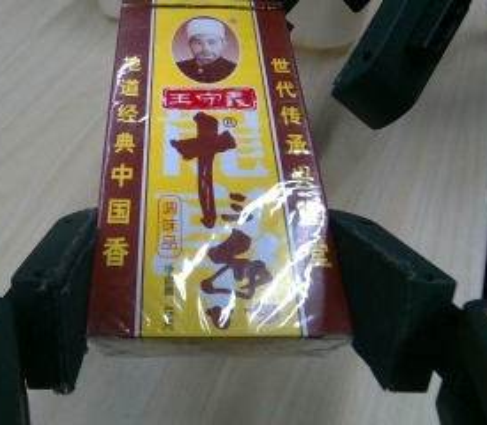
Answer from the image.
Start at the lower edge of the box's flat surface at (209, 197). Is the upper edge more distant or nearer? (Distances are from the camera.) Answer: More distant
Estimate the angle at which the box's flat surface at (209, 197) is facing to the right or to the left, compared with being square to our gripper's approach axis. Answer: 1° right
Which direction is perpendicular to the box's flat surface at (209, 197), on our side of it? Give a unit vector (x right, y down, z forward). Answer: (0.16, -0.46, -0.87)
